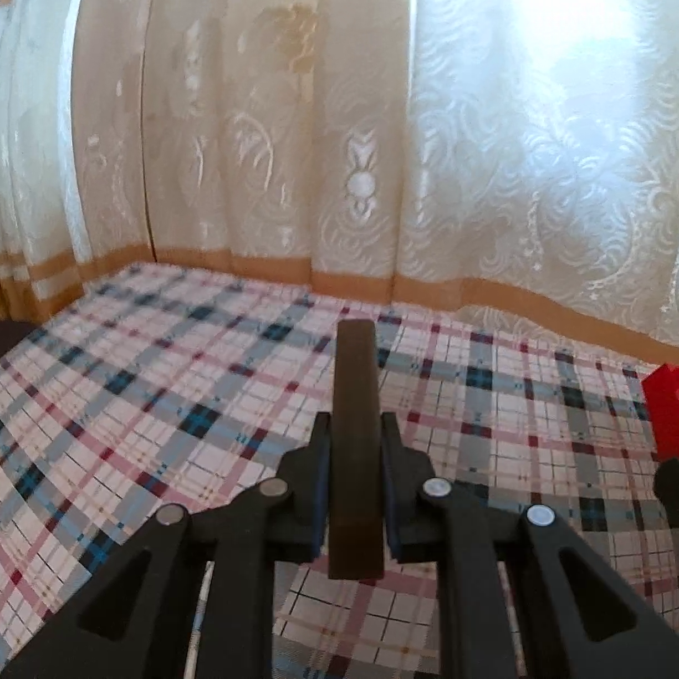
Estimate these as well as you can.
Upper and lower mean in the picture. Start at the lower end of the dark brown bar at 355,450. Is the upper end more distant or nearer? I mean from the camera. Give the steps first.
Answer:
Ends: upper 355,320; lower 355,579
Axis, lower to upper (right, down, forward): x=0.03, y=-0.74, z=0.68
Result: more distant
